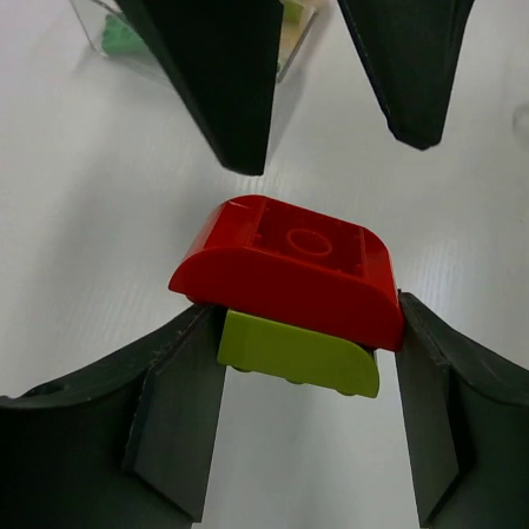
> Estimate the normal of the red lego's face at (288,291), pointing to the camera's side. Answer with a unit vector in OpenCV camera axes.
(-0.17, 0.51, -0.84)
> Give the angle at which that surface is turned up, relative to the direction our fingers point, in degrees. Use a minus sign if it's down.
21
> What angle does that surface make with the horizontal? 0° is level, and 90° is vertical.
48°
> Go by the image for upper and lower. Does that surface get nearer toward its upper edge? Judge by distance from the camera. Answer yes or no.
Yes
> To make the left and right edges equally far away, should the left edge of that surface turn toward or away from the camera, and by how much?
Turn it toward the camera by 8°
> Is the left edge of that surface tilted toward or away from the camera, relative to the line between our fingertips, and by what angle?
Away by 3°
